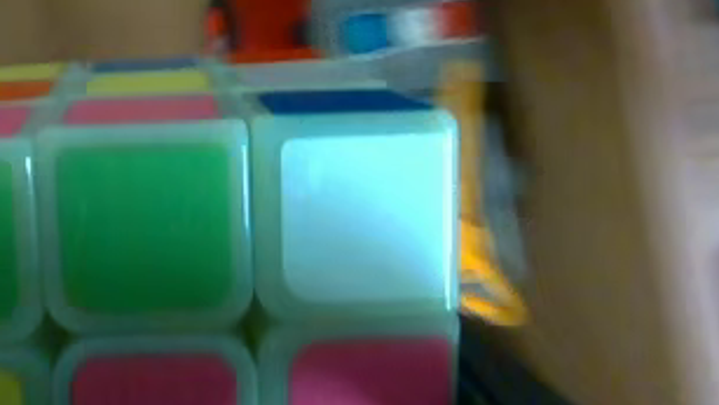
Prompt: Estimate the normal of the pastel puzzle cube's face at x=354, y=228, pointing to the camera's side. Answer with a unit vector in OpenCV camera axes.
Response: (0.25, 0.29, -0.92)

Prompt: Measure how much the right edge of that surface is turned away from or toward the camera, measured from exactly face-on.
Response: away by 15 degrees

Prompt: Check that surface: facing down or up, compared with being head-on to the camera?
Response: down

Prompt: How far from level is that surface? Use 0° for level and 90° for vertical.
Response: 14 degrees

